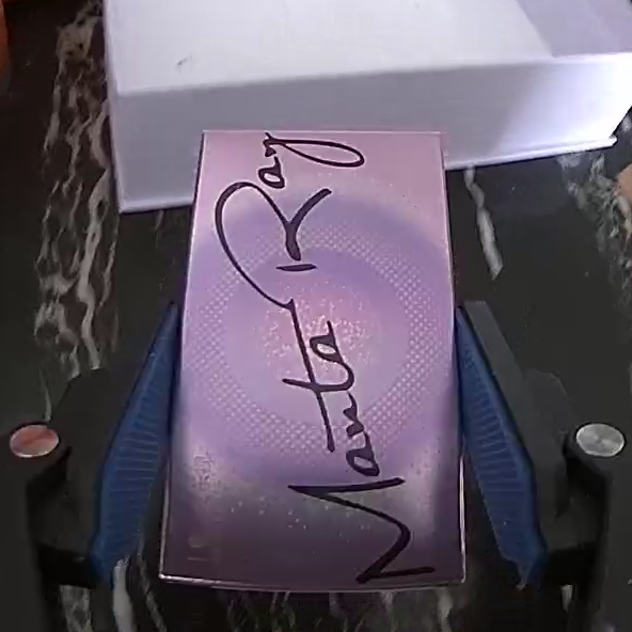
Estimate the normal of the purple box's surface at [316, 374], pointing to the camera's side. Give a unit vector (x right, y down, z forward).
(0.03, -0.28, -0.96)
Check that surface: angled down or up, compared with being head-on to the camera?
up
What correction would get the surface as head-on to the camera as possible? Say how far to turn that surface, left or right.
turn it 2 degrees left
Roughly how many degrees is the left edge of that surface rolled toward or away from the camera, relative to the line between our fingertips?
0 degrees
